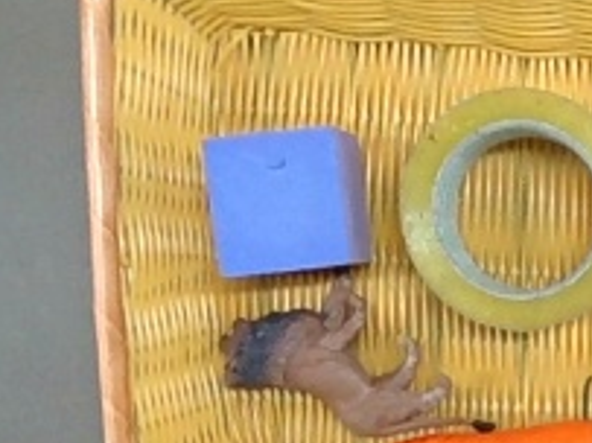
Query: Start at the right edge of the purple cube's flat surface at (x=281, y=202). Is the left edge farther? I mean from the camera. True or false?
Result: true
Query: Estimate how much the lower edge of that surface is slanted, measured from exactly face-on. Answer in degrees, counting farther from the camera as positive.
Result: -4
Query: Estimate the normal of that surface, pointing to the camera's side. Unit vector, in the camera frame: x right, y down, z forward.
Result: (-0.21, -0.05, -0.98)
